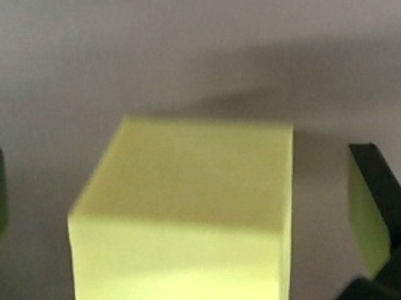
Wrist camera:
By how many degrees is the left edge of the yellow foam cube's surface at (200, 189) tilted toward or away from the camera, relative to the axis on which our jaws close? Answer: Toward by 1 degree.
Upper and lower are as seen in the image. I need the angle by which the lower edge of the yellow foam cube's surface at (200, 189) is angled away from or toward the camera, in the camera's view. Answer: Toward by 62 degrees.
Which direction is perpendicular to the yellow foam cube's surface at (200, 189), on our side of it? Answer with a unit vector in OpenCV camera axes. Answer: x=0.00, y=-0.91, z=-0.42
